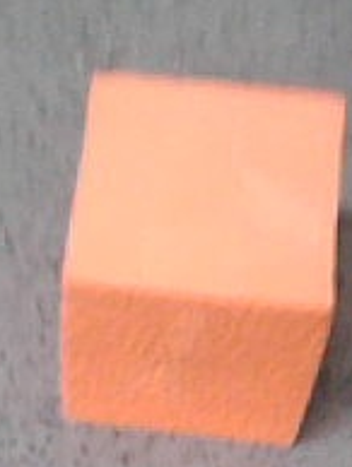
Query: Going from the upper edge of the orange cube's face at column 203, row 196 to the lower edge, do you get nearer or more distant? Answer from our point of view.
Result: Nearer.
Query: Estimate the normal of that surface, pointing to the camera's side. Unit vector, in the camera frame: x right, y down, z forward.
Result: [0.08, -0.66, -0.75]
